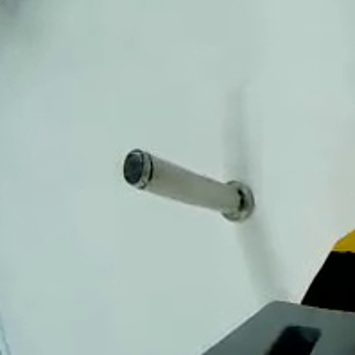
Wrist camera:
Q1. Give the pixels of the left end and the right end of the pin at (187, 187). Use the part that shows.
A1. (122, 164) and (254, 204)

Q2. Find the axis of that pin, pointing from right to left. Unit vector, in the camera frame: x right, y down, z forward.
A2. (-0.67, -0.18, -0.72)

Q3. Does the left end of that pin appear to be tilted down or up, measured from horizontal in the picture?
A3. Up

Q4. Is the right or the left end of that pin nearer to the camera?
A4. Left

